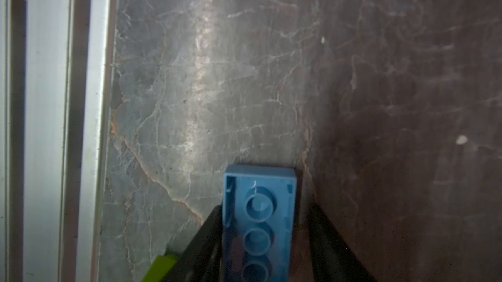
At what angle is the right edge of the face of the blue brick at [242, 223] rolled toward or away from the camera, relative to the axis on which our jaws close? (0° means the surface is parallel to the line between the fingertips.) toward the camera by 2 deg
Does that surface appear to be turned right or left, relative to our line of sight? left
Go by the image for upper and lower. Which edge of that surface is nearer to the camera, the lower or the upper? the upper edge
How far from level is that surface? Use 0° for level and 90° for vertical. 5 deg
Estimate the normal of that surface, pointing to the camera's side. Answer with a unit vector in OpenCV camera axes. x=-0.09, y=0.19, z=-0.98
